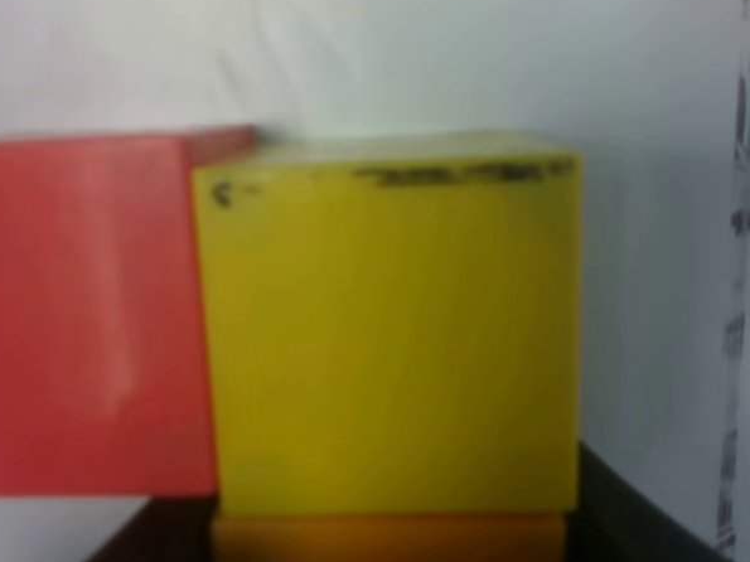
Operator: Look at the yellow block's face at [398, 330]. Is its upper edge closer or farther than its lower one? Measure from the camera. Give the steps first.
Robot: Normal (right, down, forward): x=0.00, y=0.27, z=-0.96
Result: closer
